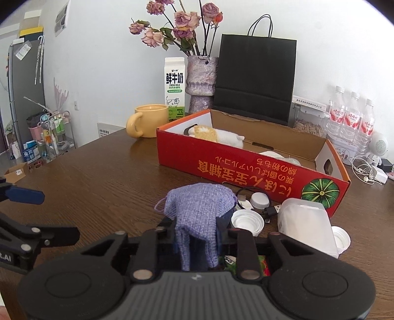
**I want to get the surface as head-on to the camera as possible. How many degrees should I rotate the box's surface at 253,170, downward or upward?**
turn it 29° up

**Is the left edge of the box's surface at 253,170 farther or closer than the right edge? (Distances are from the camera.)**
farther

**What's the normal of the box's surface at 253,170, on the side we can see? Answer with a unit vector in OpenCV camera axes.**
[-0.47, 0.43, -0.77]

